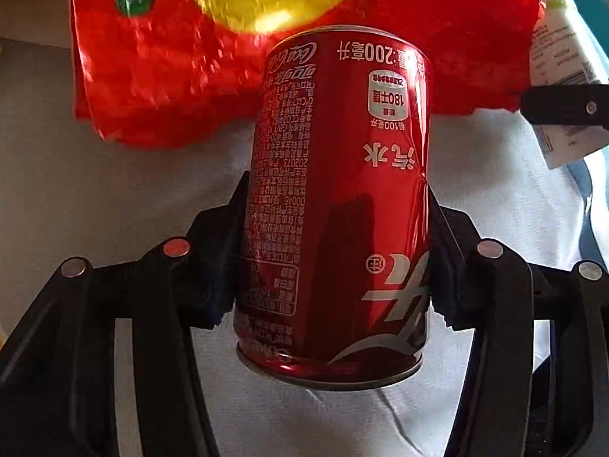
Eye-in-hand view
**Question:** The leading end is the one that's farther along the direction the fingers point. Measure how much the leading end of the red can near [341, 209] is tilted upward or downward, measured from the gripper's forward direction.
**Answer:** 54° up

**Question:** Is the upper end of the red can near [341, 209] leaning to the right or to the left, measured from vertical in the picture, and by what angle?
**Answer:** 3° right

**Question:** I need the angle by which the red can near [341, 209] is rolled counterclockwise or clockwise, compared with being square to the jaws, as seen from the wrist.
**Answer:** 4° CW

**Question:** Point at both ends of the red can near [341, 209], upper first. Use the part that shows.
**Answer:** [350, 26] and [329, 389]

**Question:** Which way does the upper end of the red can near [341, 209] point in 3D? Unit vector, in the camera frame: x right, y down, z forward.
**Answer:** (0.07, -1.00, -0.02)

